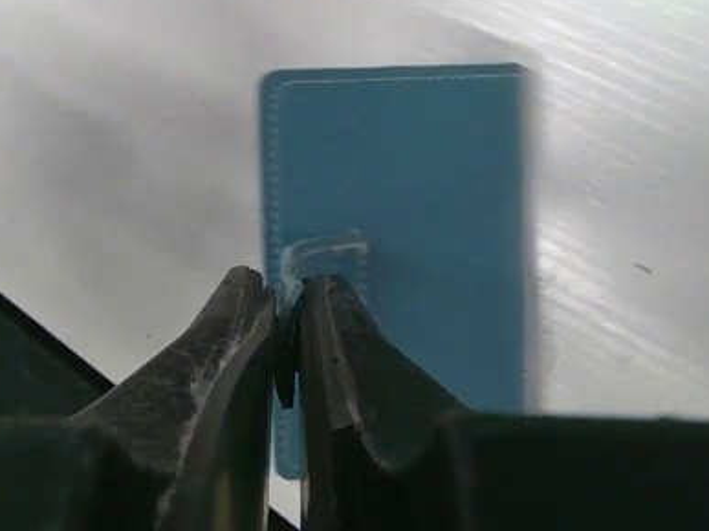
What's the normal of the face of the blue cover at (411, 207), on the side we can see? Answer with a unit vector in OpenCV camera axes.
[0.57, 0.09, -0.82]
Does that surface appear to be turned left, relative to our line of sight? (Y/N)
N
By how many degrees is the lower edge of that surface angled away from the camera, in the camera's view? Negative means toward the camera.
2
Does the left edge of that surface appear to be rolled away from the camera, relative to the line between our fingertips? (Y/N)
N
